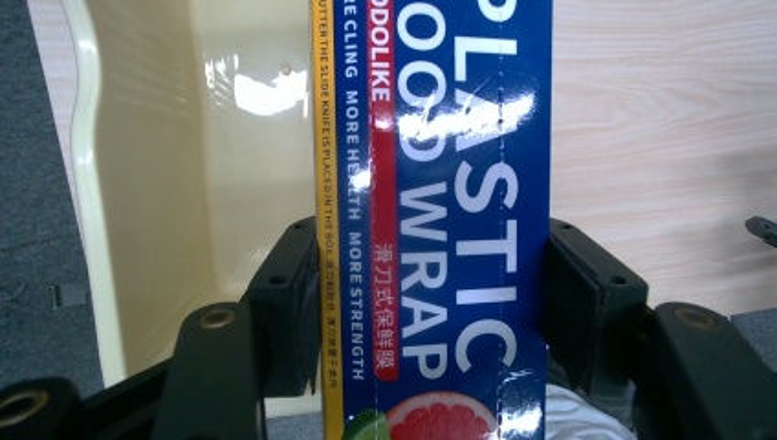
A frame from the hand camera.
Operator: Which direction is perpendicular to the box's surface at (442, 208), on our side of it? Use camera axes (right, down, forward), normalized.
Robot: [0.08, 0.07, -0.99]
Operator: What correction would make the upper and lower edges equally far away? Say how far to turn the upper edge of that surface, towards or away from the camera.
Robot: Turn it away from the camera by 2°
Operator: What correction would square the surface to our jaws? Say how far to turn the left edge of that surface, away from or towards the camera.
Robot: Turn it away from the camera by 5°
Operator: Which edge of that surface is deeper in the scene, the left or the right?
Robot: The right edge
